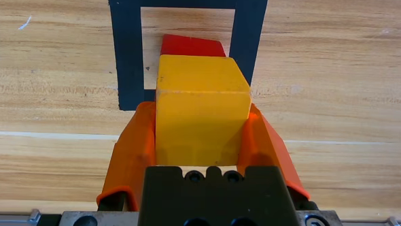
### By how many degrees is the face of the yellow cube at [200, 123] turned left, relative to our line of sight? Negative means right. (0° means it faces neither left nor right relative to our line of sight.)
-7

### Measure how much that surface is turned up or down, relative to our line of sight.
32 degrees down.

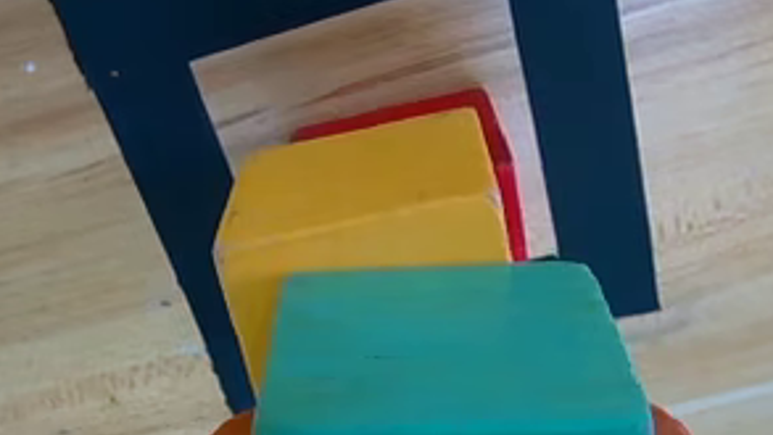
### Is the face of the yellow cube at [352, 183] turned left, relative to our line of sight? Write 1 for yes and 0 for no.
1

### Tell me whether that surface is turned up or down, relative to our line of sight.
Up.

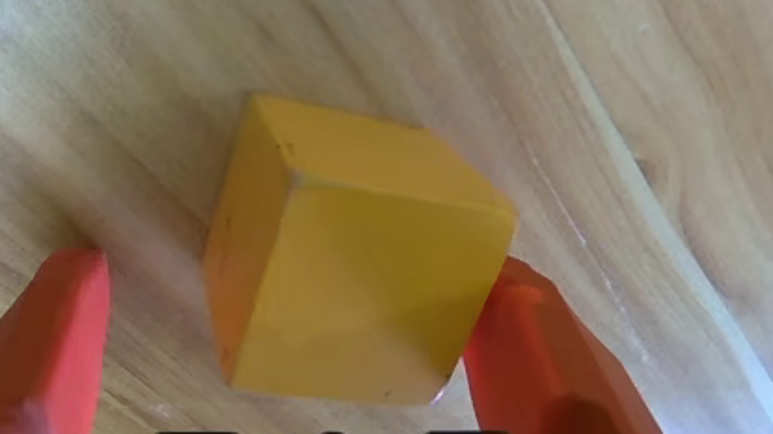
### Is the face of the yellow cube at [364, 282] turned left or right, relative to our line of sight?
Right.

